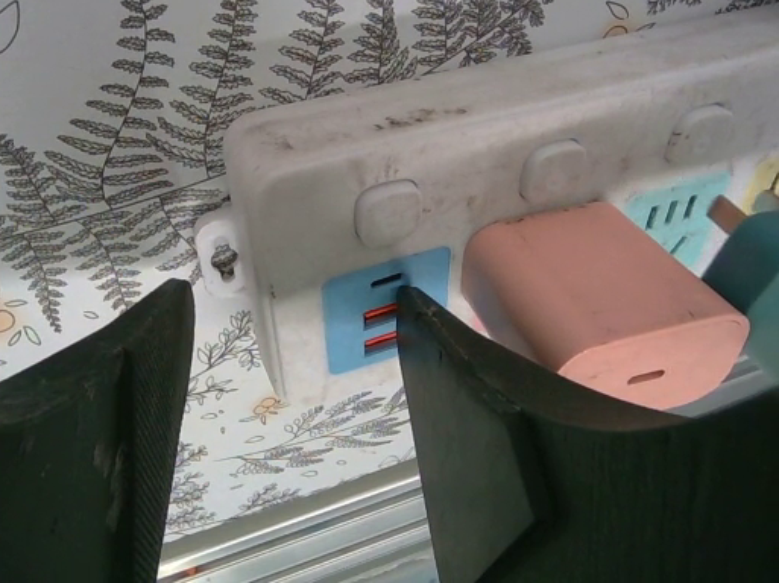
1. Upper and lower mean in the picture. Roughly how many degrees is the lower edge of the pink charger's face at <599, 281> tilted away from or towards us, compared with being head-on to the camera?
49° towards us
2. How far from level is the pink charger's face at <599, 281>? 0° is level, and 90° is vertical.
90°
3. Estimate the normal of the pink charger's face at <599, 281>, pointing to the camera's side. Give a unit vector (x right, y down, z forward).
x=0.00, y=-0.73, z=-0.69
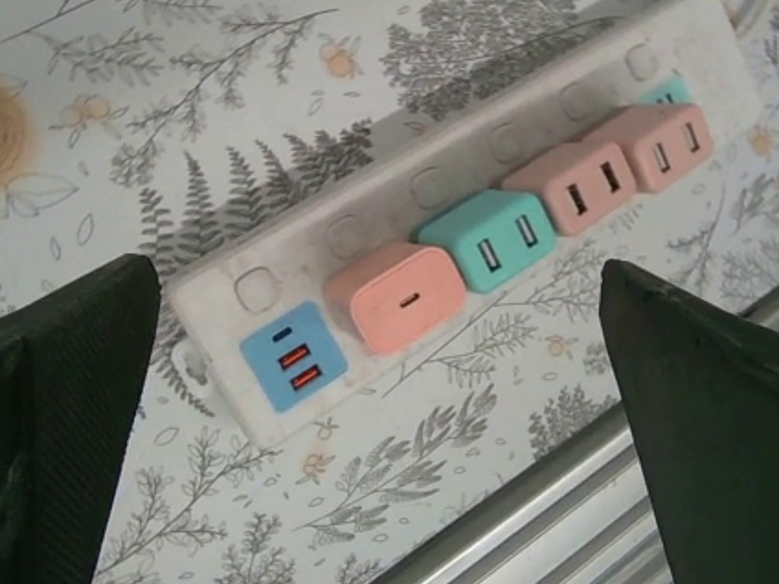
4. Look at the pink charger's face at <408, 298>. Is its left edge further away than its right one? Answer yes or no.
No
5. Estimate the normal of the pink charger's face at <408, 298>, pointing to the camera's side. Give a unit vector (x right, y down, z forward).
x=0.33, y=0.14, z=-0.93
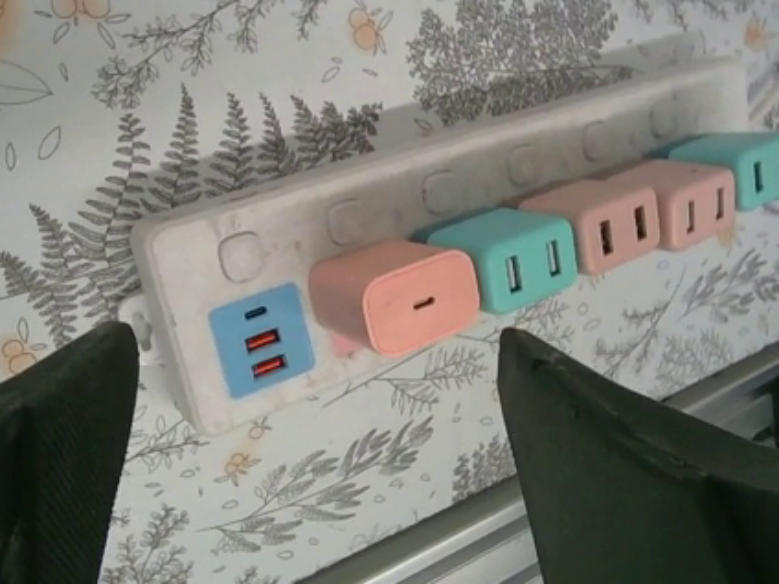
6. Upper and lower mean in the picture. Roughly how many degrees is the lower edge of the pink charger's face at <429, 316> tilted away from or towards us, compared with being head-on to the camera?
13° away from us
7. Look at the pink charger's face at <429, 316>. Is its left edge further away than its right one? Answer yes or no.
No
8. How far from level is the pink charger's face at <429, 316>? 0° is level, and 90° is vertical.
2°
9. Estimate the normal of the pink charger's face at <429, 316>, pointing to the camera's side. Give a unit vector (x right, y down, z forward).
x=0.50, y=0.16, z=-0.85
